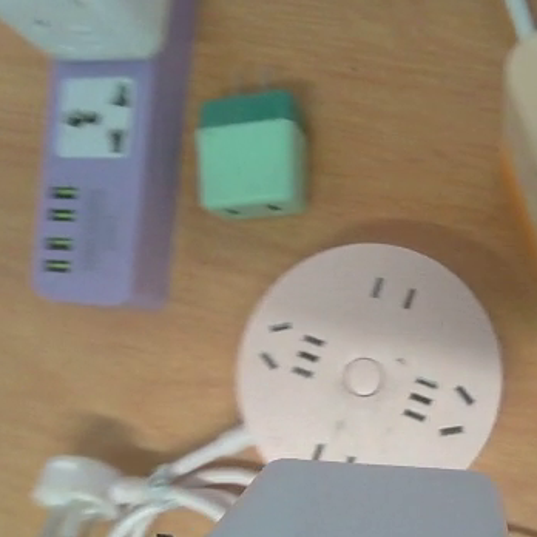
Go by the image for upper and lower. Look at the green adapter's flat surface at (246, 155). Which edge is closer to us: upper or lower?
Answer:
lower
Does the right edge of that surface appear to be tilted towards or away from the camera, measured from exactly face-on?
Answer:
towards
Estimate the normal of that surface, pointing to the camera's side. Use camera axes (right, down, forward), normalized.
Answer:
(-0.32, -0.15, -0.94)
